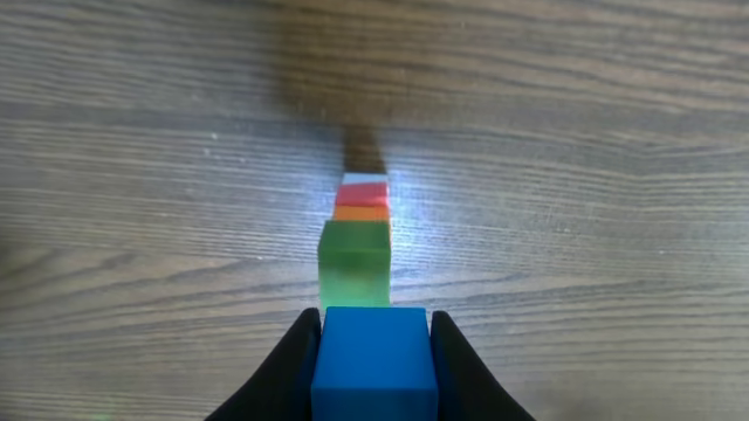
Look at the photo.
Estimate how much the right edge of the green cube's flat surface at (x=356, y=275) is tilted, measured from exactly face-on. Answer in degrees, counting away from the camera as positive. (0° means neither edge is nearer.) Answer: -3
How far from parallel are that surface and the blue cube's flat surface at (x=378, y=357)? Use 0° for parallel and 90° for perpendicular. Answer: 78 degrees
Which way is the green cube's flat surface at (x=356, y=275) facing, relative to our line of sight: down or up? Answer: Down
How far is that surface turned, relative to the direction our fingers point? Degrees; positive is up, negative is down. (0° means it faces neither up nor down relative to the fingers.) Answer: 12
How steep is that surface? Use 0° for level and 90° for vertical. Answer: 4 degrees
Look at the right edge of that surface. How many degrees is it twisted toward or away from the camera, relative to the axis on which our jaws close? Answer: 0 degrees
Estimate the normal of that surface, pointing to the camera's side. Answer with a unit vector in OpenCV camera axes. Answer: (-0.01, 0.27, -0.96)
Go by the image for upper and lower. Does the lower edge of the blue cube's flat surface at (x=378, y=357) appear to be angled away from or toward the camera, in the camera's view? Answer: Toward the camera
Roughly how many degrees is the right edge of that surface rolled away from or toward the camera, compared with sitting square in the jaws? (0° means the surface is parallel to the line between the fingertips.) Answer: 0 degrees
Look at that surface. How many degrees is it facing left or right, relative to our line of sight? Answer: Right by 2 degrees
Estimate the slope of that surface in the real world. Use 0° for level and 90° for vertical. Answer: 81 degrees
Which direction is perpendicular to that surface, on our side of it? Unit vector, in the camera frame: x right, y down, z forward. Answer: (0.01, -0.88, -0.47)
